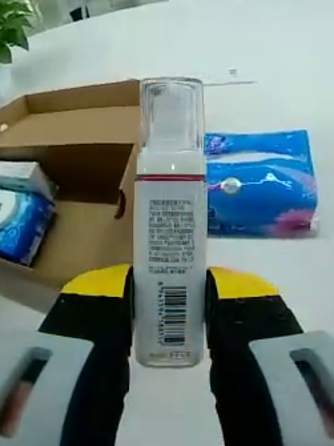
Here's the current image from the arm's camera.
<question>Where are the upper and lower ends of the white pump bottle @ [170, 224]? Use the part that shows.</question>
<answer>[177, 77] and [161, 367]</answer>
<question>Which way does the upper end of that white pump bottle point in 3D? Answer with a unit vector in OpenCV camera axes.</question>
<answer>(0.05, -1.00, -0.07)</answer>
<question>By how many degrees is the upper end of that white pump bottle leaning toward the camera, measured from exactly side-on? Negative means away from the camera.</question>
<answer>5</answer>
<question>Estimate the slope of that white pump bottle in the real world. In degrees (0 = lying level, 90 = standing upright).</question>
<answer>32 degrees</answer>
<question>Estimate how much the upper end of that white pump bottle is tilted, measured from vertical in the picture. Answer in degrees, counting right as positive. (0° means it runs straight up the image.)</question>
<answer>3</answer>
